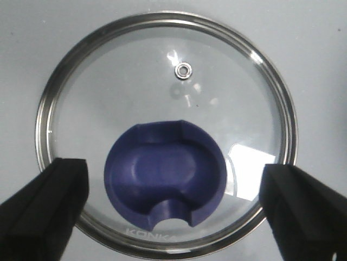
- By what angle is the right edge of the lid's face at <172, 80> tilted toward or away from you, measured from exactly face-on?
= 1° away
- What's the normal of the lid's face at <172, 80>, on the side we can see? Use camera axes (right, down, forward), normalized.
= [0.02, 0.25, -0.97]
